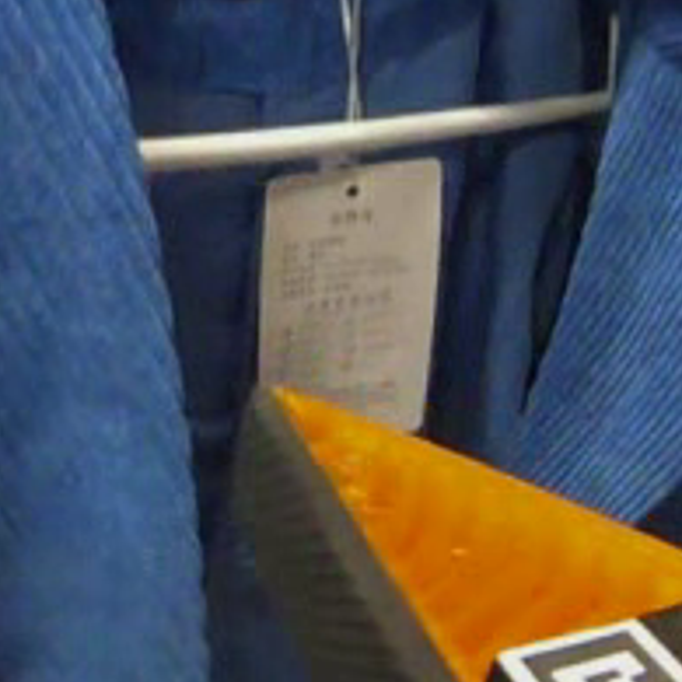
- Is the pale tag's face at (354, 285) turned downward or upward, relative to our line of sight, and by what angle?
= down by 25 degrees
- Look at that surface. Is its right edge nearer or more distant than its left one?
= more distant
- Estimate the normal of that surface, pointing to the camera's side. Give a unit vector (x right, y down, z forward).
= x=0.31, y=0.46, z=-0.84
